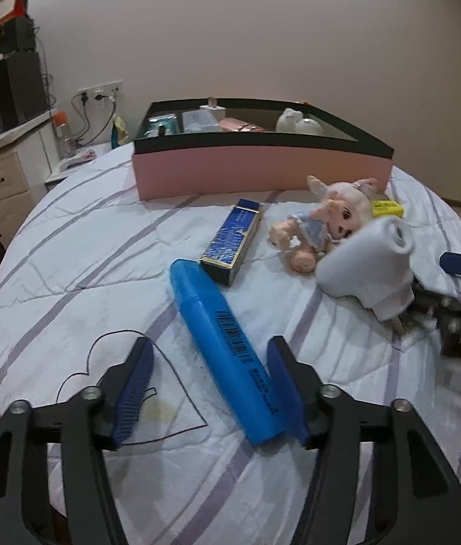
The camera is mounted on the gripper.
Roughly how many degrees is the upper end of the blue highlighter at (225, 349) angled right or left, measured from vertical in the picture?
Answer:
28 deg left
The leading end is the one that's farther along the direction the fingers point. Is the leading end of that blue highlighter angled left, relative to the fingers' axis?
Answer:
yes
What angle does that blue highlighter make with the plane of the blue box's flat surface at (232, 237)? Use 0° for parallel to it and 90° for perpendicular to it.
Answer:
4 deg
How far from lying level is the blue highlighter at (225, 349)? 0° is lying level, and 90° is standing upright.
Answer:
5 deg
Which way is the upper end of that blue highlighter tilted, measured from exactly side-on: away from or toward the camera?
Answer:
away from the camera
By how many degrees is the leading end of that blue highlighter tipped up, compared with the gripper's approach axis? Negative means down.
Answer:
36
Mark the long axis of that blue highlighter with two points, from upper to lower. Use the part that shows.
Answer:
(178, 258) and (274, 438)
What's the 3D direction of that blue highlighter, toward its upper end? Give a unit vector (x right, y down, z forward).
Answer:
[-0.46, -0.71, 0.54]
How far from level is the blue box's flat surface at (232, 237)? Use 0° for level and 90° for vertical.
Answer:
1 deg
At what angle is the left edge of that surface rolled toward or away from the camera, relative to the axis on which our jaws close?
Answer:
1 deg away from the camera
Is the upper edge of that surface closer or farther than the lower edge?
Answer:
farther
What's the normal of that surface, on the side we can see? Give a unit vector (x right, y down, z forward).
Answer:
[0.07, -0.69, -0.72]
